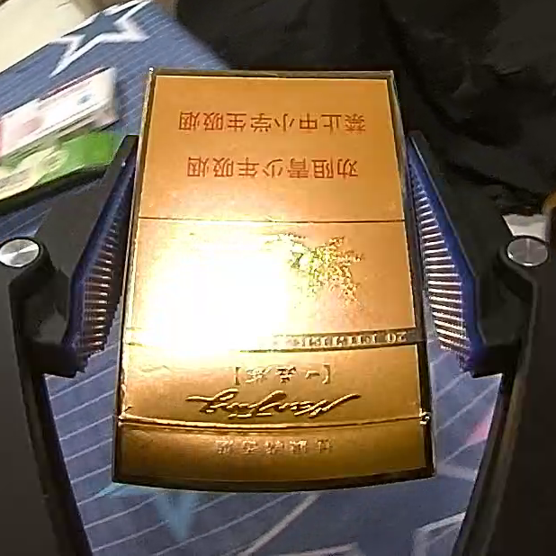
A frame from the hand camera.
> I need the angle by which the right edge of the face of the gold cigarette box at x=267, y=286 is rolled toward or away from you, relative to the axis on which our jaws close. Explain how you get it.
Normal (right, down, forward): (0.07, -0.22, -0.97)
Line between the fingertips: (1.00, 0.00, 0.03)
Result: 3 degrees away
